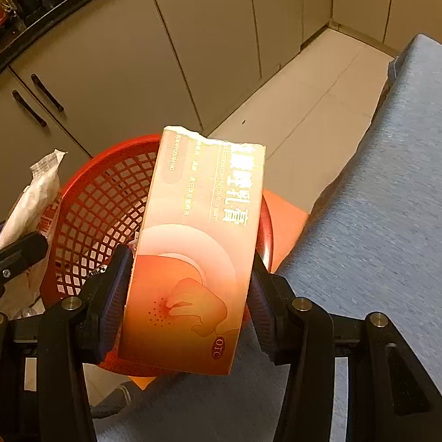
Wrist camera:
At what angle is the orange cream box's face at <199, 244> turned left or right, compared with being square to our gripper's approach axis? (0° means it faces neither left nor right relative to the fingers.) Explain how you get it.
Normal (right, down, forward): (0.01, -0.20, -0.98)
Fingers: (-0.13, -0.40, 0.91)
Result: Left by 9 degrees
